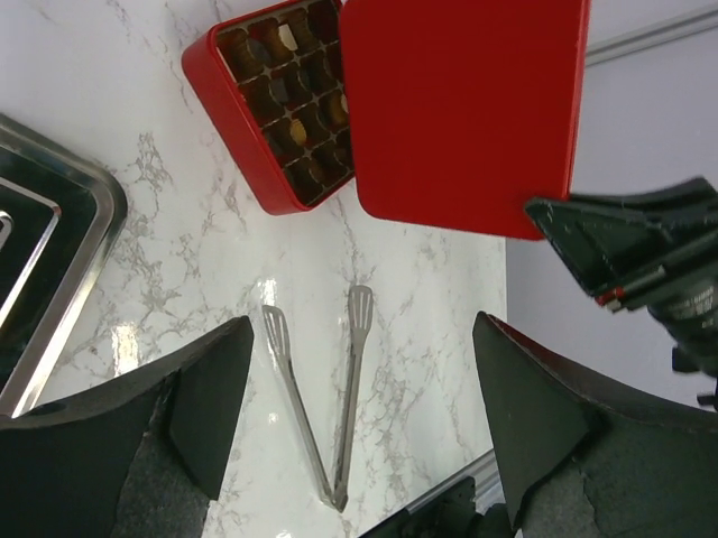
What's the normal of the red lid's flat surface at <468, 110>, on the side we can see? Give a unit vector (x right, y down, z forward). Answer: x=-0.57, y=0.46, z=-0.68
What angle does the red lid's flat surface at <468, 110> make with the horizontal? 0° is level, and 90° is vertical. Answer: 86°
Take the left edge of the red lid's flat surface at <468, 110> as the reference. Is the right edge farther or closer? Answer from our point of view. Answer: closer
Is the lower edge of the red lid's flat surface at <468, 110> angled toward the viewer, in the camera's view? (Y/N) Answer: N
